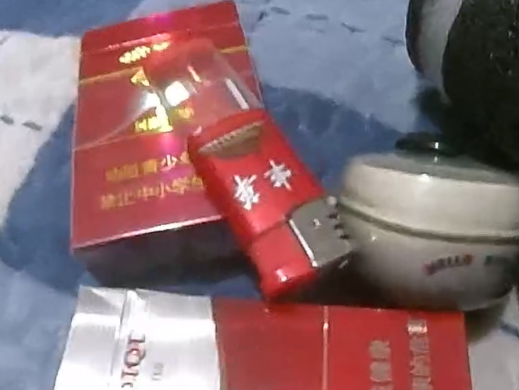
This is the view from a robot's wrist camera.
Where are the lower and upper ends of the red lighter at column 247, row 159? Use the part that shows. column 318, row 279 and column 172, row 42
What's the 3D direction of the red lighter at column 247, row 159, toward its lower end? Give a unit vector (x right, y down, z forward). x=0.43, y=0.73, z=-0.54
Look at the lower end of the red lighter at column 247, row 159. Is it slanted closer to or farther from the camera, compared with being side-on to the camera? closer
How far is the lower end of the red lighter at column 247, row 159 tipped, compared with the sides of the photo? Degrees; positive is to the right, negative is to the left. 31
